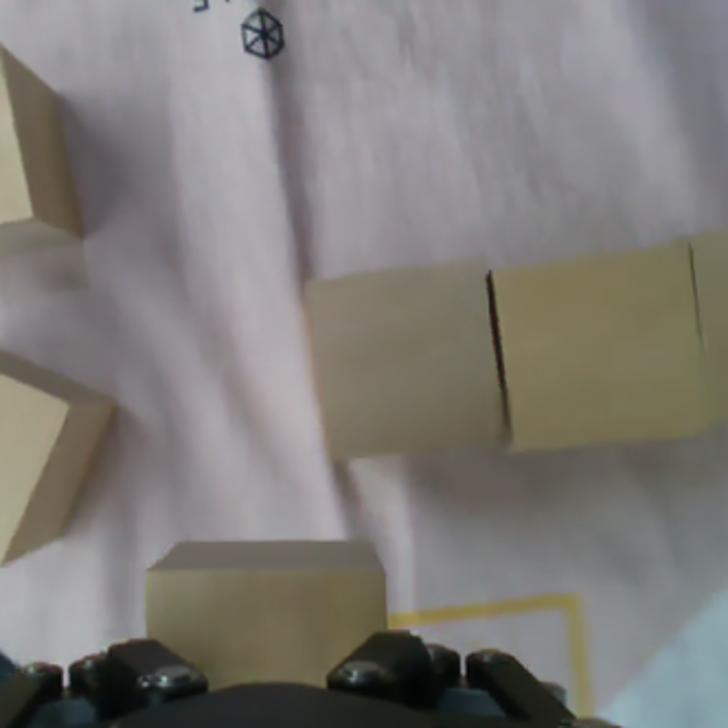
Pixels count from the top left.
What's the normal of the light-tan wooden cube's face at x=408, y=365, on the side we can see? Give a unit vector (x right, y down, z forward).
x=-0.02, y=0.00, z=-1.00
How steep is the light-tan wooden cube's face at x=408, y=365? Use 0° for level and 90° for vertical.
0 degrees
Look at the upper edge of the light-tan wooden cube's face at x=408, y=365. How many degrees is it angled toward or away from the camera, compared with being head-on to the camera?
0 degrees
